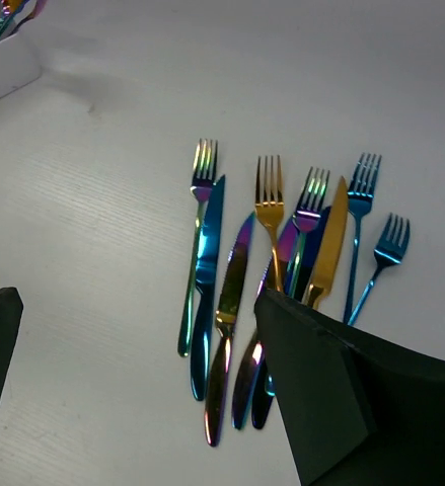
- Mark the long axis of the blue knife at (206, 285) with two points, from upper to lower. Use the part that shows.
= (215, 176) and (196, 400)
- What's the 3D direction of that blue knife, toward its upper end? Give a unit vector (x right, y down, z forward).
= (0.07, -0.97, 0.25)
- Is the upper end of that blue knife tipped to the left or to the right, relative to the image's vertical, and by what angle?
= 5 degrees to the right
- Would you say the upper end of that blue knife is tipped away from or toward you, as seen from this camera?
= away from me
